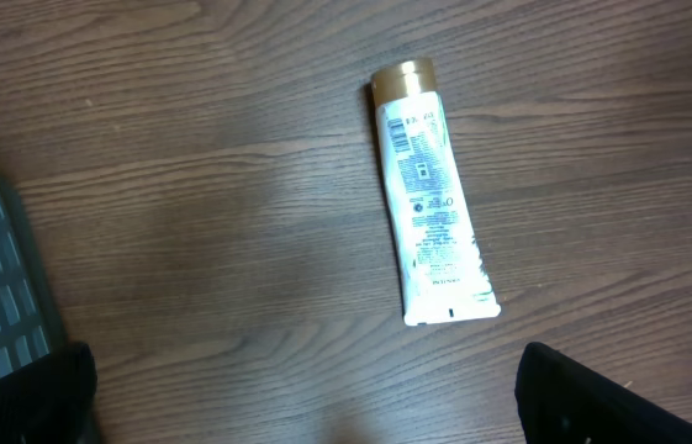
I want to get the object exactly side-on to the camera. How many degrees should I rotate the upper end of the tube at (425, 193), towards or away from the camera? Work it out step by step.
Ends: upper (398, 64); lower (451, 321)
Axis, lower to upper (right, down, forward): [-0.23, -0.95, -0.21]
Result: turn it away from the camera by 12 degrees
